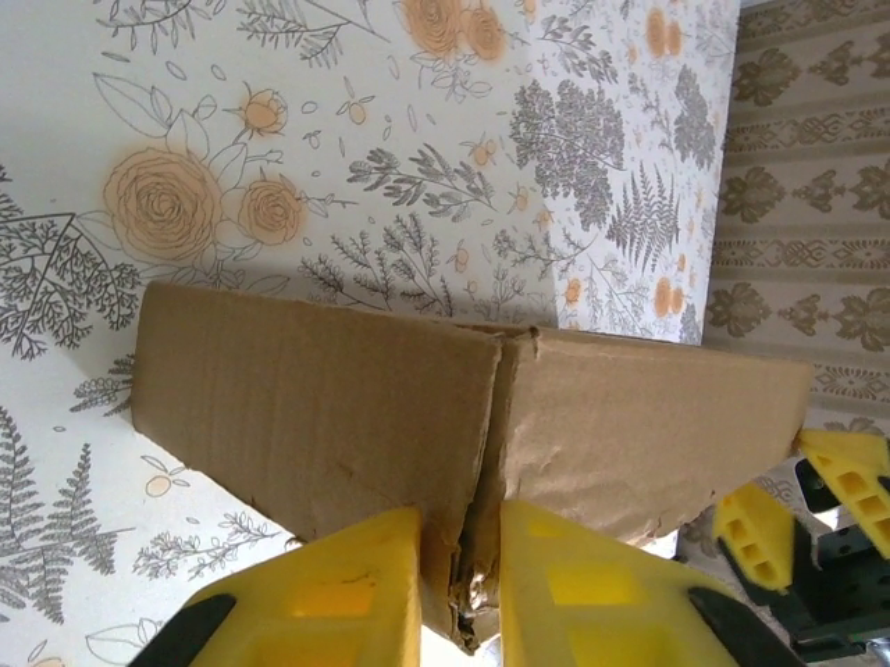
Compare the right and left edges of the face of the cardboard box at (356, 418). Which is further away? the left edge
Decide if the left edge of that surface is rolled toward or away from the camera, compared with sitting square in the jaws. away from the camera
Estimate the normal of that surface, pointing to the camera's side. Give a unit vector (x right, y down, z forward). [-0.68, -0.03, -0.74]
